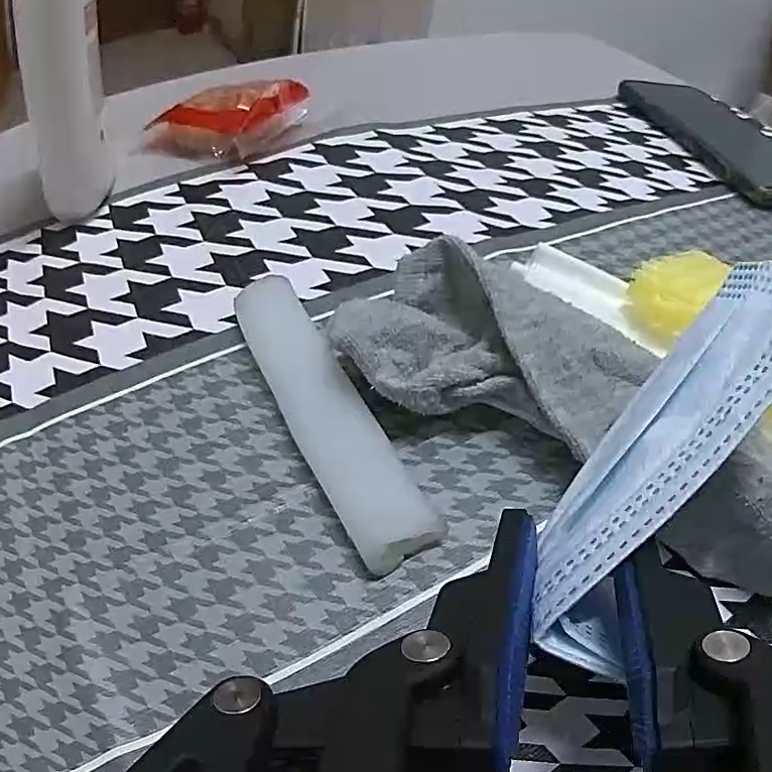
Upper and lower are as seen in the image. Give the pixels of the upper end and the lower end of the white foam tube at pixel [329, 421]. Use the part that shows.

[254, 282] and [414, 556]

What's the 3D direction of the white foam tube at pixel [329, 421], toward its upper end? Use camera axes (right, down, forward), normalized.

x=-0.46, y=-0.66, z=0.60

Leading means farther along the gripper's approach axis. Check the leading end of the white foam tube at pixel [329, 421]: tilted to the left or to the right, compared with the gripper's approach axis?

to the left

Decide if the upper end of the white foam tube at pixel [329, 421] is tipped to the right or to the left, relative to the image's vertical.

to the left

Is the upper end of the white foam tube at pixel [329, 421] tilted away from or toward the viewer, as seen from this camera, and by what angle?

40° away from the viewer

